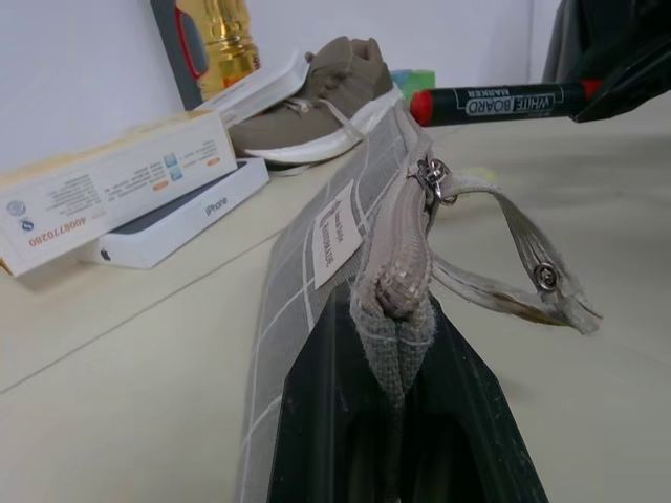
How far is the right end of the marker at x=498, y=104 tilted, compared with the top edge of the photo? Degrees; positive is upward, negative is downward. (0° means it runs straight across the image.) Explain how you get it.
Ends: right x=598, y=98; left x=410, y=108
Result: 3
